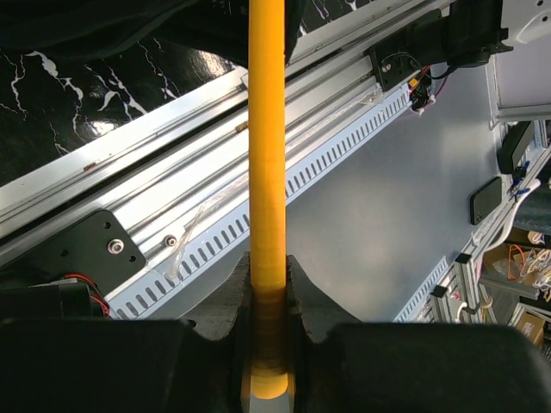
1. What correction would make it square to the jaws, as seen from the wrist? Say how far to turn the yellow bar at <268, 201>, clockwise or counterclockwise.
turn it clockwise by 1°
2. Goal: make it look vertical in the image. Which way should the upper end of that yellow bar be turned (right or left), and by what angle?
0°
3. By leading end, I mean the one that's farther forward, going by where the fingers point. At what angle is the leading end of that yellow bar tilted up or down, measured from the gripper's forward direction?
up by 47°
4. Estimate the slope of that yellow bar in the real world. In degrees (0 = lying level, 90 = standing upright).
2°
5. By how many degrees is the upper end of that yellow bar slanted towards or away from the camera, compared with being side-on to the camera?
towards the camera by 8°
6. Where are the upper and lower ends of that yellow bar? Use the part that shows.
<267, 0> and <269, 398>
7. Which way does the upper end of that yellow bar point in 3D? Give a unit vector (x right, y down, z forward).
[0.00, -0.99, -0.11]
